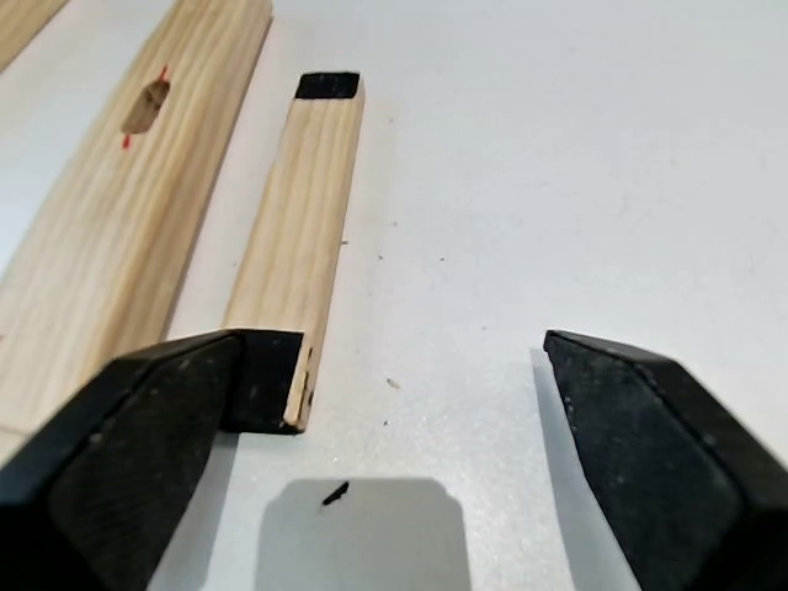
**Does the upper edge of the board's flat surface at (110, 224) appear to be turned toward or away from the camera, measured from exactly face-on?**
away

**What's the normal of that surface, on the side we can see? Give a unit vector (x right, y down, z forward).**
[-0.04, -0.48, -0.88]

